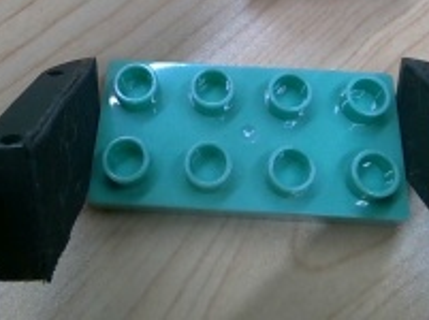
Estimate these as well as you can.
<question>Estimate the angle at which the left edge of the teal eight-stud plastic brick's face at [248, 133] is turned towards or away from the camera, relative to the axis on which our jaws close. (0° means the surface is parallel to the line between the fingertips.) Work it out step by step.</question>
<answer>Normal (right, down, forward): x=0.04, y=-0.26, z=-0.96
Line between the fingertips: x=1.00, y=0.00, z=0.03
Result: 1° towards the camera</answer>
